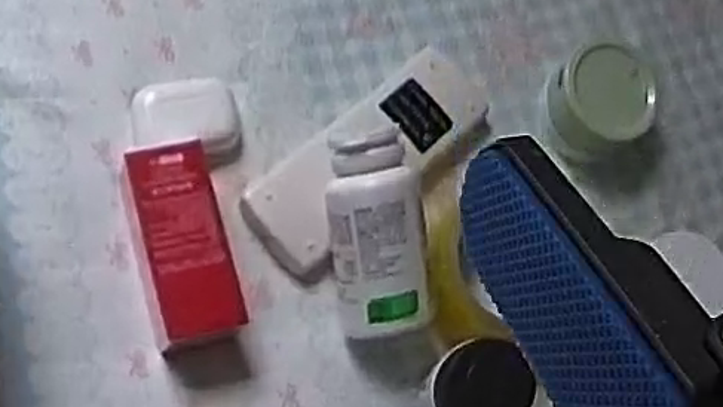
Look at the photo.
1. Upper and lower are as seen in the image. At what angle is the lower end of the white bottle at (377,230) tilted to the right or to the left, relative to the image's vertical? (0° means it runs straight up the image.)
6° to the right
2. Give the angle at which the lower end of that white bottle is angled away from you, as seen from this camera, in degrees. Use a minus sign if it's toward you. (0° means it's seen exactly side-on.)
5
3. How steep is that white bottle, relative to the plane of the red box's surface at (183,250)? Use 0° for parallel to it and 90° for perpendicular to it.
18°
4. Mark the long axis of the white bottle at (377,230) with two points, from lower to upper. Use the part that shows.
(387,337) and (363,123)
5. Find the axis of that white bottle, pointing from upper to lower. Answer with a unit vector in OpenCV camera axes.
x=0.14, y=0.99, z=0.05
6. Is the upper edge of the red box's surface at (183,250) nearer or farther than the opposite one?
farther
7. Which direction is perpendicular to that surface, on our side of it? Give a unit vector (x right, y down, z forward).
x=0.27, y=-0.30, z=-0.91
